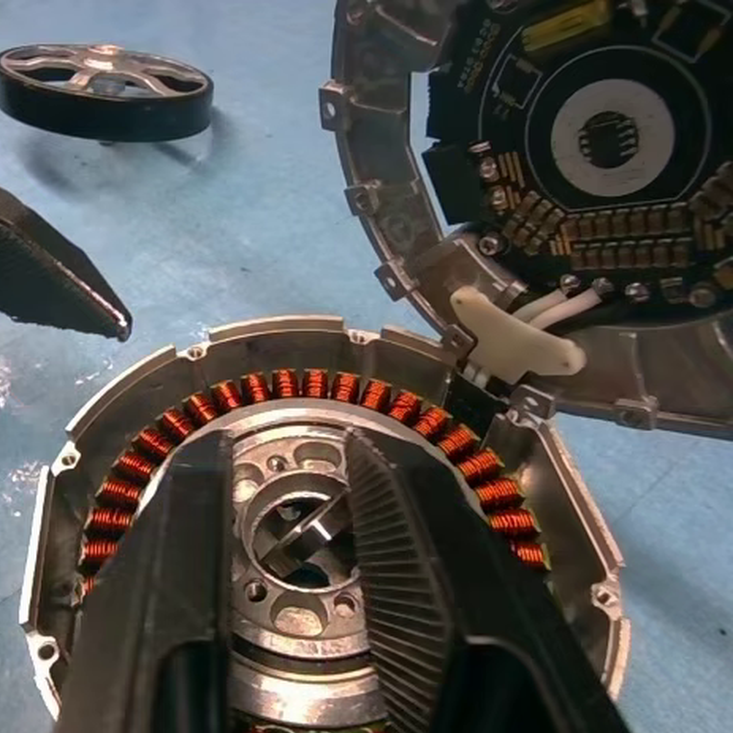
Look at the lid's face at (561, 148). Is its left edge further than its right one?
Yes
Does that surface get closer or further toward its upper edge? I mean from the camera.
Closer
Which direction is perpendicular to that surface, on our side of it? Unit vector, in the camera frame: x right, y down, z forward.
(-0.62, 0.53, -0.58)
